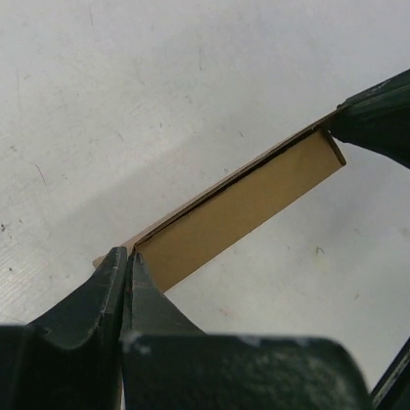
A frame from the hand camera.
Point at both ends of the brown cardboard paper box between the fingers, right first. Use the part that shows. <345, 135> and <140, 270>
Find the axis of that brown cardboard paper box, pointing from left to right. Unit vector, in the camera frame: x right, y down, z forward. [0.77, -0.49, 0.41]
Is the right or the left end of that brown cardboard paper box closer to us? the left end
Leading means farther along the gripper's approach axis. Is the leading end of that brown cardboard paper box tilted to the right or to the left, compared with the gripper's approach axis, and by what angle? 55° to the right
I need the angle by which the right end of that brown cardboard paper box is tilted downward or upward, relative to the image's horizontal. 33° upward
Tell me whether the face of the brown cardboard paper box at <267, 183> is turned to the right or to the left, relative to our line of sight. to the right
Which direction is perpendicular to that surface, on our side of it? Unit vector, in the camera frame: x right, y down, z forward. [0.40, -0.10, -0.91]
